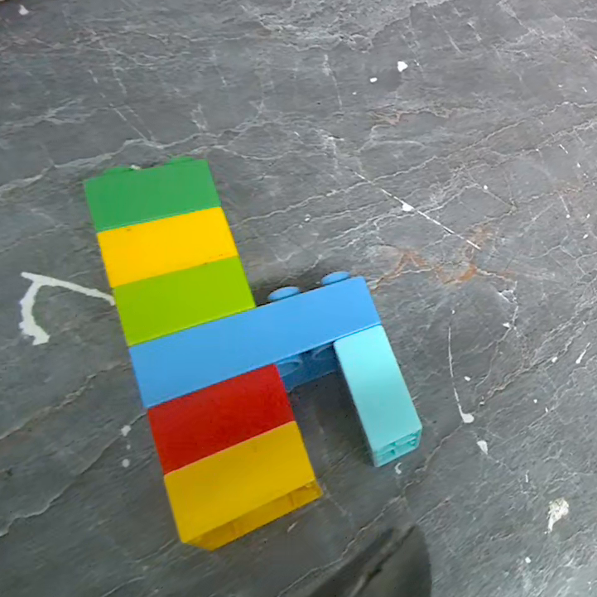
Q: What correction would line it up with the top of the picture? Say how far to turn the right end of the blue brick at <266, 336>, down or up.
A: turn it down by 19°
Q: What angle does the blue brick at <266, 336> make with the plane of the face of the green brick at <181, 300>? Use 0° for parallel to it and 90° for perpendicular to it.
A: 0°
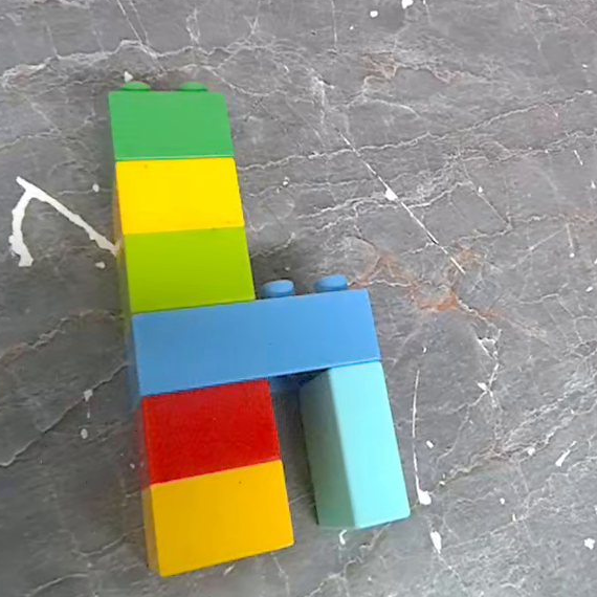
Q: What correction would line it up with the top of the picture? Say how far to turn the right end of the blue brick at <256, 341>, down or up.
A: turn it down by 11°
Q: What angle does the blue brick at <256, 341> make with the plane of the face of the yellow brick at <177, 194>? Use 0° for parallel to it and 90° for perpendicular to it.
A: 2°
